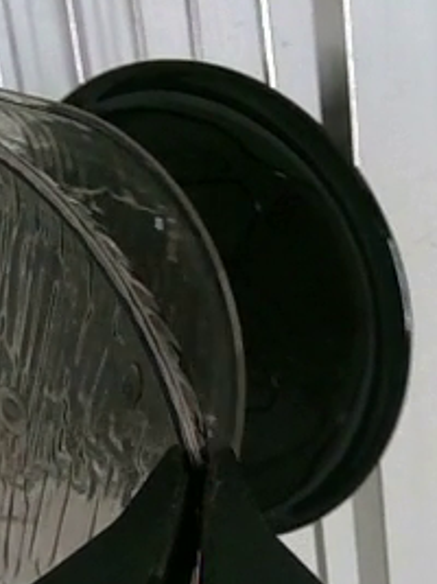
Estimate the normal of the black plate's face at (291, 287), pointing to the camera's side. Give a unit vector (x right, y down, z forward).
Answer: [-0.49, 0.18, -0.85]
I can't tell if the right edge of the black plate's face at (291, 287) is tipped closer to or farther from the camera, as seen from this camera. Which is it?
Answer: Closer to the camera
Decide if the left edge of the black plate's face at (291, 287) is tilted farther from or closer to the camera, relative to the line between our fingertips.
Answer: Farther from the camera
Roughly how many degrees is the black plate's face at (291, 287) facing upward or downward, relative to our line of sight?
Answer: Downward by 11°
